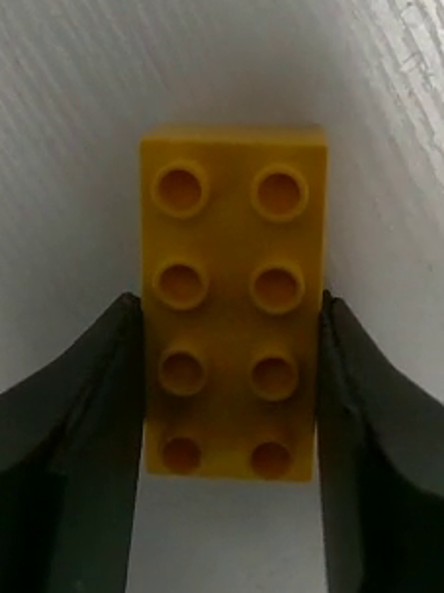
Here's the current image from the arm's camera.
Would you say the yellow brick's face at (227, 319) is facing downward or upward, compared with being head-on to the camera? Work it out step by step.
Normal (right, down, forward): [-0.10, 0.37, -0.93]
Result: down
